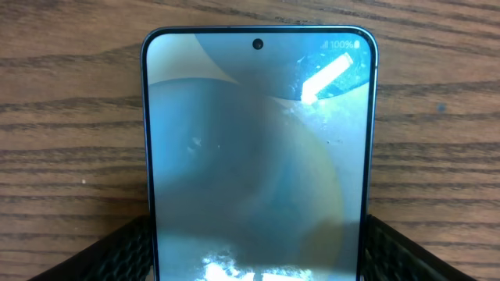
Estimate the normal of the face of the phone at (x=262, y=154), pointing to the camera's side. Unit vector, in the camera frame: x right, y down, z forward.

(-0.01, 0.14, -0.99)

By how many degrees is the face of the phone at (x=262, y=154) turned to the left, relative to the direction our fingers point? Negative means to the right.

0

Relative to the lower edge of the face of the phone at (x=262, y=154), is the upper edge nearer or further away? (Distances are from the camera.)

nearer

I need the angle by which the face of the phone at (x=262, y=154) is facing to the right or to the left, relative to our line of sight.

3 degrees right

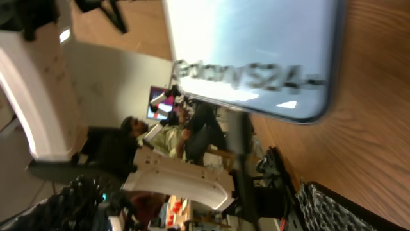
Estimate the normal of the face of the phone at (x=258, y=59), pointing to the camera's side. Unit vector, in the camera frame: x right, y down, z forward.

(-0.74, 0.29, -0.61)

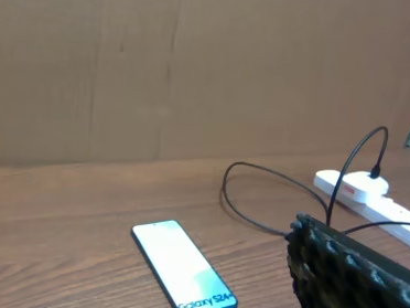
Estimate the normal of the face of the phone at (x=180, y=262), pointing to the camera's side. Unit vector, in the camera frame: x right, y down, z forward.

(0.17, -0.88, -0.44)

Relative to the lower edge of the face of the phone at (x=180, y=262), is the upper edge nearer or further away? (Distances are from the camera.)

further away

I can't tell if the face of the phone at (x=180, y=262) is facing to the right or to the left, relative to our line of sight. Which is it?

right

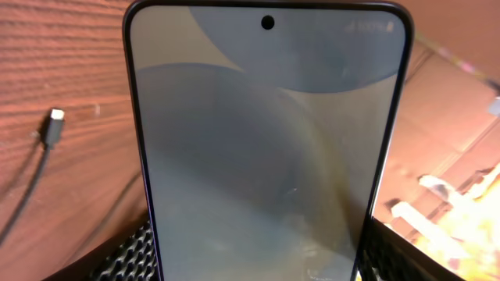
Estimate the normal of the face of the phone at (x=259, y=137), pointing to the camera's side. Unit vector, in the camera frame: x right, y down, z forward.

(-0.04, 0.34, -0.94)

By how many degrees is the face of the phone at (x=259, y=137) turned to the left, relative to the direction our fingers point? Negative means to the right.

2

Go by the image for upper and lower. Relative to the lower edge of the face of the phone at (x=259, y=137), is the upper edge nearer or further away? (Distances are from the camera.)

nearer

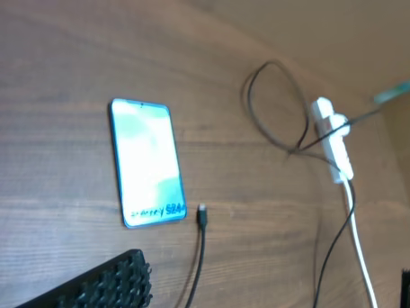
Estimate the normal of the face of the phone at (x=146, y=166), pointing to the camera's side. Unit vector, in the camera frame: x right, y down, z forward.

(0.52, -0.35, -0.78)

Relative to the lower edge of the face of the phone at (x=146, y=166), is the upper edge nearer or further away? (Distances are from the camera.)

further away

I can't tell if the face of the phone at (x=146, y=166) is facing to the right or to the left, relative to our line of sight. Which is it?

right

